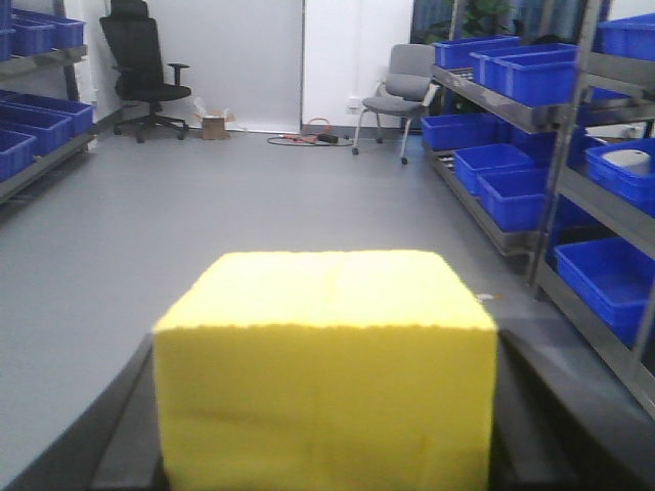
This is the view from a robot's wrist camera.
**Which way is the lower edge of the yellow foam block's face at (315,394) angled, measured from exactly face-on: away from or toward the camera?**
Away

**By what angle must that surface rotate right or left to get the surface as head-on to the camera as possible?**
Turn it 1 deg right

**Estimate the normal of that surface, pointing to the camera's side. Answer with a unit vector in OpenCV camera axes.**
(0.00, 0.28, -0.96)

